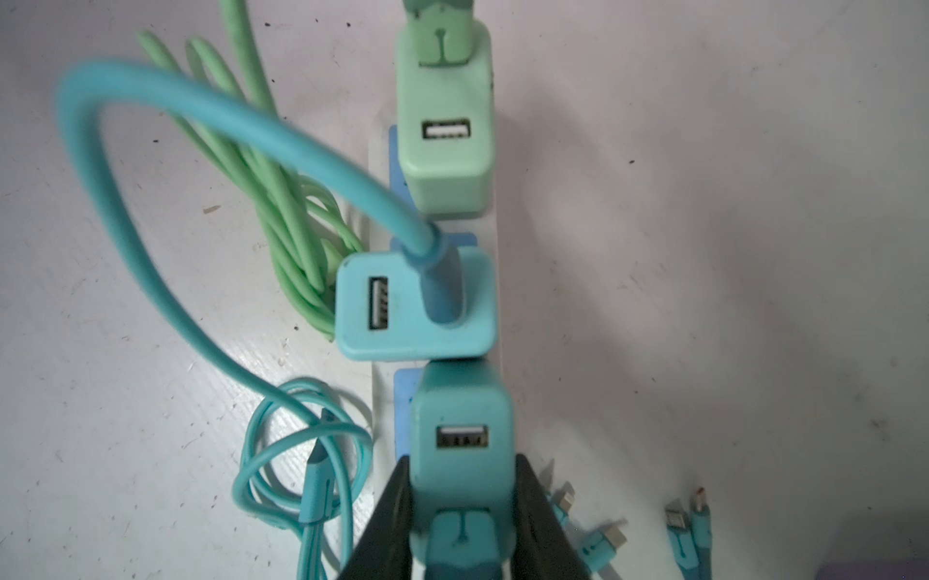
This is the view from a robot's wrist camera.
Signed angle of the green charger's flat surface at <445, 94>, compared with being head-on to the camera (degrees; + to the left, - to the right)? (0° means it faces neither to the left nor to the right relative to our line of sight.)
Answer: 6
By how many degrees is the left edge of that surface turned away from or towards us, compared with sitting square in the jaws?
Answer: 3 deg away
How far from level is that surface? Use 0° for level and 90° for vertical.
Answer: 3 deg
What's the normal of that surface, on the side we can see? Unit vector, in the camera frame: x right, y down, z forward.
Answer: [-0.04, -0.01, -1.00]
